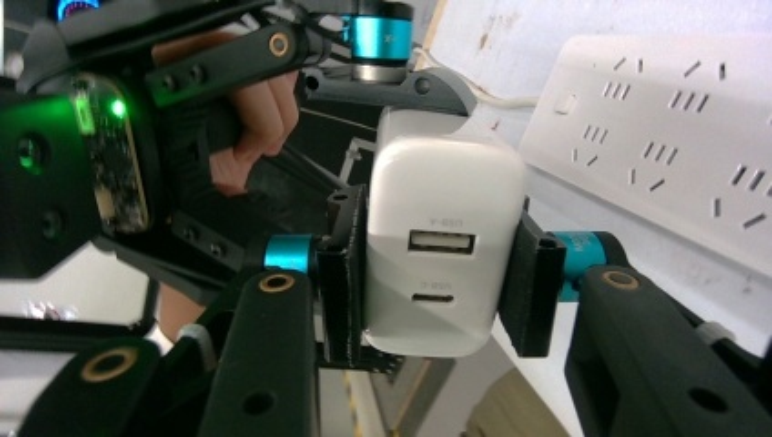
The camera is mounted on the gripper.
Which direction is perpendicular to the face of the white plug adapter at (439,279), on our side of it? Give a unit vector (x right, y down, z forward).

x=-0.01, y=0.36, z=-0.93

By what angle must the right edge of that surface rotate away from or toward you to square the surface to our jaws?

turn it 1° away from me

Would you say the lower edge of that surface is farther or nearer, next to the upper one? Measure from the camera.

farther

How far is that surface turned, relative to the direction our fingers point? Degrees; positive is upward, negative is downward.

-3

